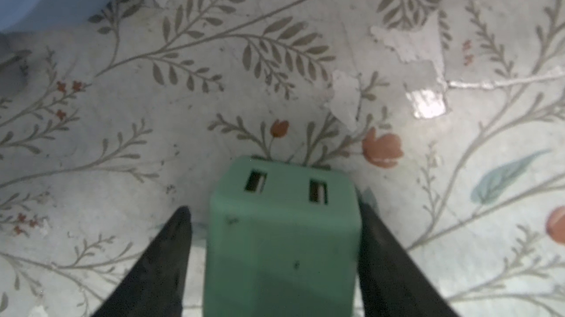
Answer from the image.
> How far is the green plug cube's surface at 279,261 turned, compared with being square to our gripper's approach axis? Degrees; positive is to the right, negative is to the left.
-7
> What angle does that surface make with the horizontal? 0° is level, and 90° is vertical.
7°.
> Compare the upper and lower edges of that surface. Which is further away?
The lower edge.
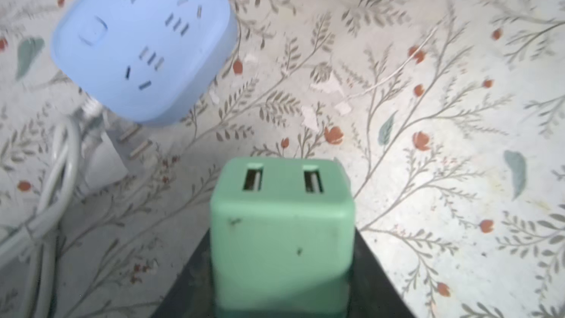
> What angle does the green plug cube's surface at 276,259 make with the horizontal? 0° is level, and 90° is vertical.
28°.
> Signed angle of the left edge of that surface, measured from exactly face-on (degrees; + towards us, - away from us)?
-3
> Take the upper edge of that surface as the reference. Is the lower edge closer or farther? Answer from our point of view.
Farther.
